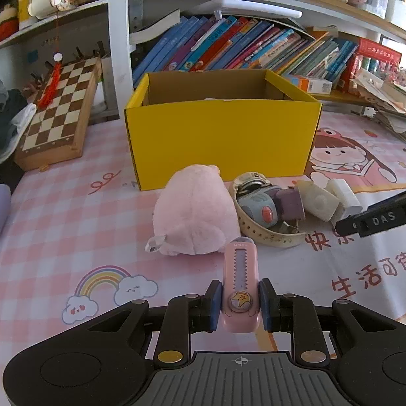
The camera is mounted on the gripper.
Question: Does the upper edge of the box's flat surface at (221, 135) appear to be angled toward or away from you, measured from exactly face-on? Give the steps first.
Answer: Normal (right, down, forward): (0.13, 0.67, -0.73)
Result: Toward me

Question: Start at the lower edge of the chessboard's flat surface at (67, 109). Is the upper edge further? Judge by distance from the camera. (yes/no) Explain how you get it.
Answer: Normal (right, down, forward): (0.03, -0.39, -0.92)
Result: Yes

